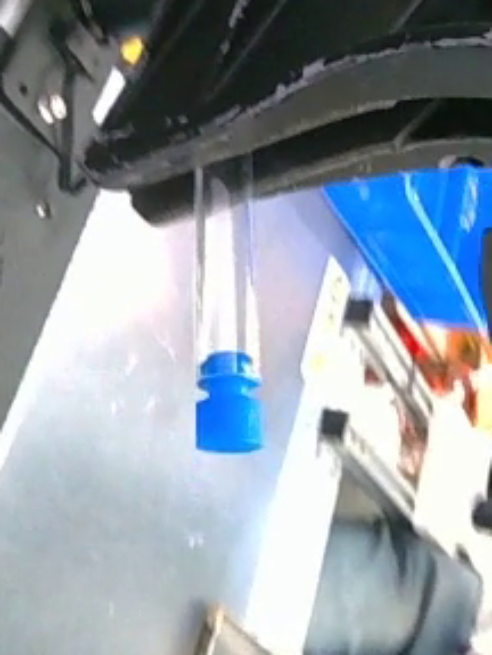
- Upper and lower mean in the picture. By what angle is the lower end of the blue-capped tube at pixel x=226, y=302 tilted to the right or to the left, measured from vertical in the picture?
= Right by 2°.
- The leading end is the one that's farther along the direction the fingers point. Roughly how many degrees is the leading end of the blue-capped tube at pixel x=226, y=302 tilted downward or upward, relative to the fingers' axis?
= Up by 1°.
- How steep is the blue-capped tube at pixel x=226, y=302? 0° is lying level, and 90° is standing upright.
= 19°.
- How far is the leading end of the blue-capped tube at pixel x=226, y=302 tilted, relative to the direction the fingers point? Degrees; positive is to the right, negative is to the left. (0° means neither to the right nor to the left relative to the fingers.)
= -3
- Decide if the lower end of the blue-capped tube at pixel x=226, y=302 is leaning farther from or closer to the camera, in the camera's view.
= Closer.
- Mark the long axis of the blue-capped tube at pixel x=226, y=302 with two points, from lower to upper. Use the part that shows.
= x=231, y=453 and x=222, y=158
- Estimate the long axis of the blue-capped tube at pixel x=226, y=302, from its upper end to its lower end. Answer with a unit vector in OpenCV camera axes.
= x=0.04, y=0.90, z=-0.44
